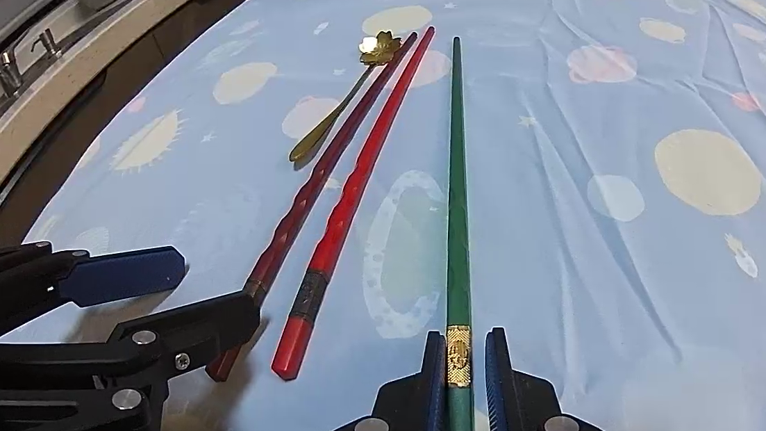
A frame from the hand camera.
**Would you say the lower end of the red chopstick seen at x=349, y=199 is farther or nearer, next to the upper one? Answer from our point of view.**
nearer

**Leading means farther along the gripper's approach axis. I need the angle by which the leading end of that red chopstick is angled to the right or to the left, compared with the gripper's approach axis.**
10 degrees to the right

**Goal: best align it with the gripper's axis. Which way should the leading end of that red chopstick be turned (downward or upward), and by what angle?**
turn it 37 degrees downward

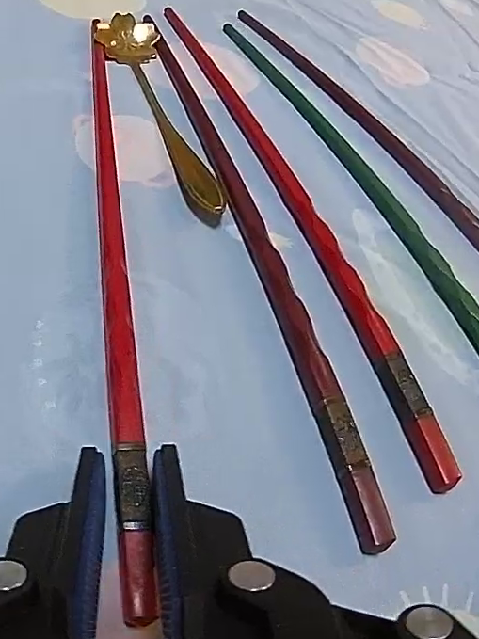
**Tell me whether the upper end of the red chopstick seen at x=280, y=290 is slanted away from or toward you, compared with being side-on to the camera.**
away from me

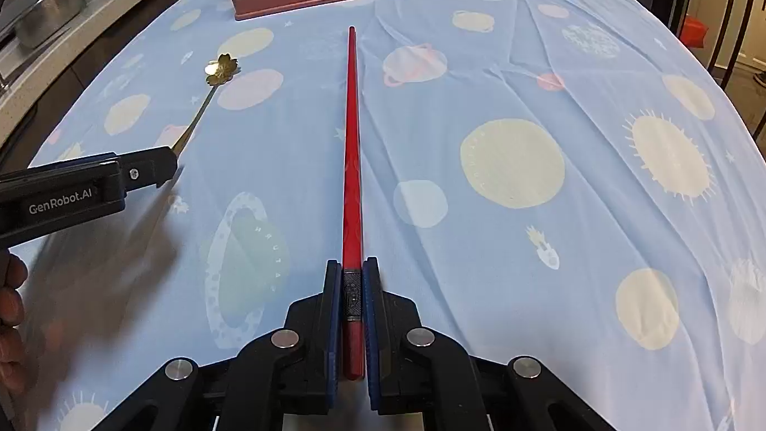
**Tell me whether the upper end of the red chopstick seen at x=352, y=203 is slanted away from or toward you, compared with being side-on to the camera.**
away from me

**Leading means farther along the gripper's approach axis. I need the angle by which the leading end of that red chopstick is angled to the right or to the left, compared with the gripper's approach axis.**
1 degree to the left

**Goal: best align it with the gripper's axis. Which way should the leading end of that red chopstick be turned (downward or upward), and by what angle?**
turn it 35 degrees downward

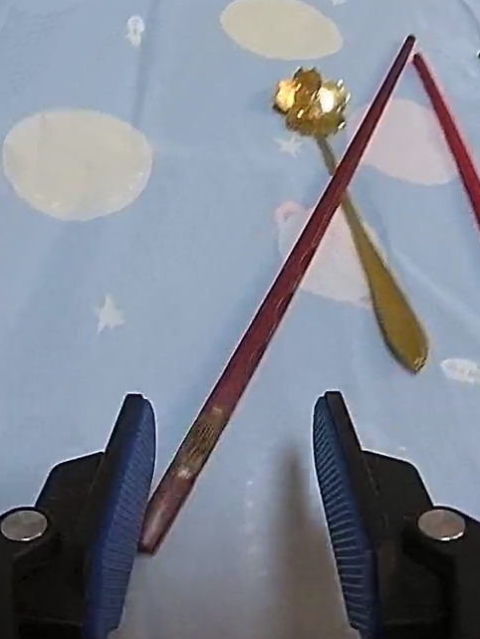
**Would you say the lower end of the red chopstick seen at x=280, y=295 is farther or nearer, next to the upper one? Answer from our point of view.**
nearer

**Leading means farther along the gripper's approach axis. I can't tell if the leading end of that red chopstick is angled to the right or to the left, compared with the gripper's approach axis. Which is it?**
to the right

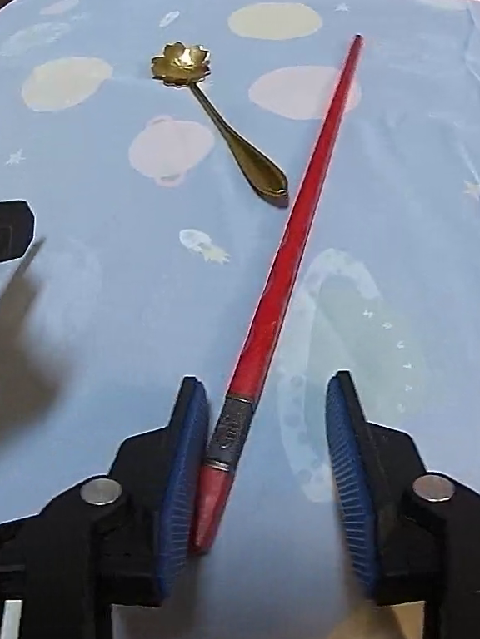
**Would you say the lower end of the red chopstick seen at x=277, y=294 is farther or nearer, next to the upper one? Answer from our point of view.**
nearer

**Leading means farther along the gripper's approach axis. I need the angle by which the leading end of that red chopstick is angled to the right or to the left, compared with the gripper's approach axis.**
19 degrees to the right

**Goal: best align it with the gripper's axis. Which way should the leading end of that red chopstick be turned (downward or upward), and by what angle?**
turn it 37 degrees downward

